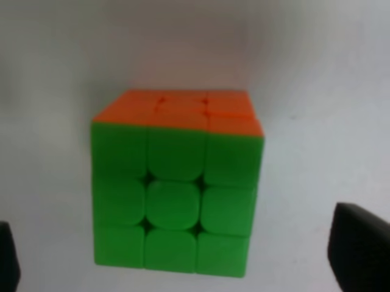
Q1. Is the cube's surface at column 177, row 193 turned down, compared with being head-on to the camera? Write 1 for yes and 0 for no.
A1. 1

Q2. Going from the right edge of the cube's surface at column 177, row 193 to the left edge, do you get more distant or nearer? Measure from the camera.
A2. More distant

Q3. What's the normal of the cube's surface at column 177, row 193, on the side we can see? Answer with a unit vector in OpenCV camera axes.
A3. [-0.08, 0.33, -0.94]

